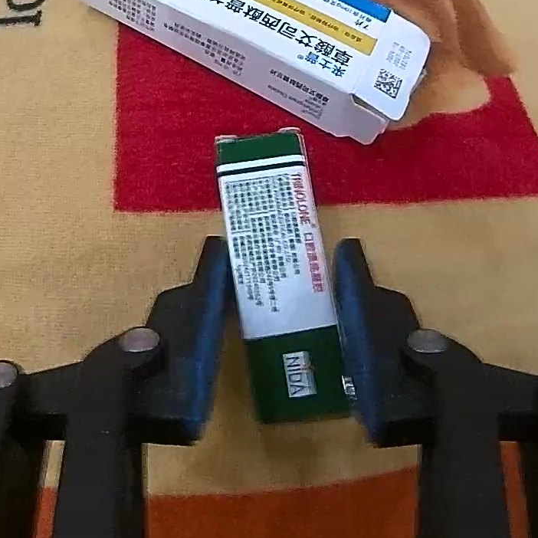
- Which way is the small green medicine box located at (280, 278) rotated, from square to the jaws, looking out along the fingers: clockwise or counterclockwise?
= Counterclockwise.
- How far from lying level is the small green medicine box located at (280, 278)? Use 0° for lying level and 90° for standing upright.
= 2°.
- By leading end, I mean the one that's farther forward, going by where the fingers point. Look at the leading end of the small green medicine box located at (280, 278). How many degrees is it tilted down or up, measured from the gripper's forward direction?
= 50° up.
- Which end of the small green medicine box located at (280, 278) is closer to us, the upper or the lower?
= Lower.
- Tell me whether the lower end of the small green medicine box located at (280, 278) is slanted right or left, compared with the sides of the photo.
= Right.
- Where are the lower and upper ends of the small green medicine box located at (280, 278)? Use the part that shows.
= (313, 423) and (250, 130)
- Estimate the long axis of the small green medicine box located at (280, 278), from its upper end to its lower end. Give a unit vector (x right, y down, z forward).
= x=0.20, y=0.97, z=-0.16
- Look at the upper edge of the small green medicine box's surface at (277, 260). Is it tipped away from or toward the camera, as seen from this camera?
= Away.
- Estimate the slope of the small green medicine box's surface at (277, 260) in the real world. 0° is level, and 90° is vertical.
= 9°.
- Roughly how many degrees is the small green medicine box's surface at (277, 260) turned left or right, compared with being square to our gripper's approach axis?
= 0°.
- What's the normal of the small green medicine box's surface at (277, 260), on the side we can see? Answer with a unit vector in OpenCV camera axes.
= x=-0.01, y=-0.17, z=-0.99
